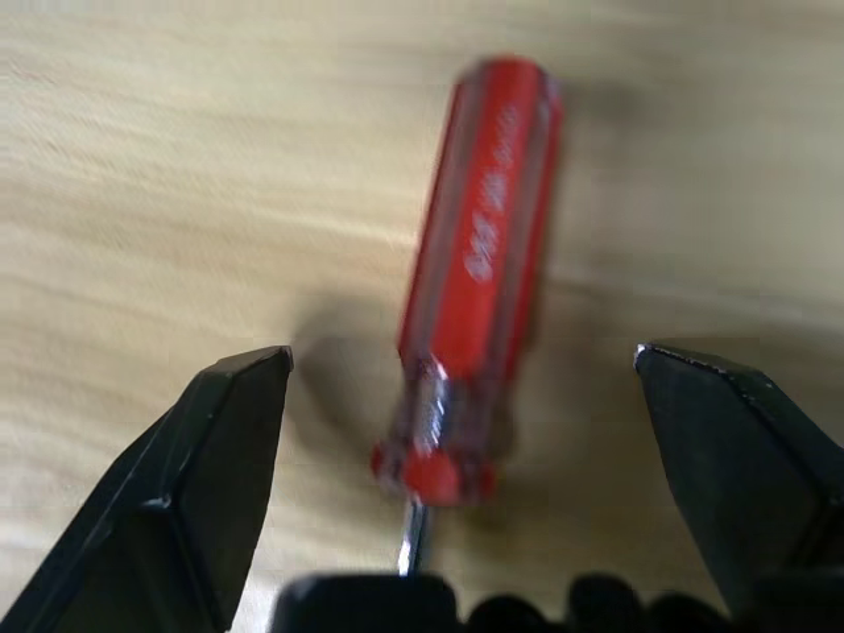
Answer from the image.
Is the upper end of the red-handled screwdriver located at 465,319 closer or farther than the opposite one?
Farther.

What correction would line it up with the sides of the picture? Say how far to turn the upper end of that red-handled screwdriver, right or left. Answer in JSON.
{"turn": "left", "degrees": 11}

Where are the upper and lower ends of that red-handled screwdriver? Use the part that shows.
517,58 and 412,576

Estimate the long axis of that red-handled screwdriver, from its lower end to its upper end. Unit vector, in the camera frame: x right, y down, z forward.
[0.21, -0.97, 0.14]

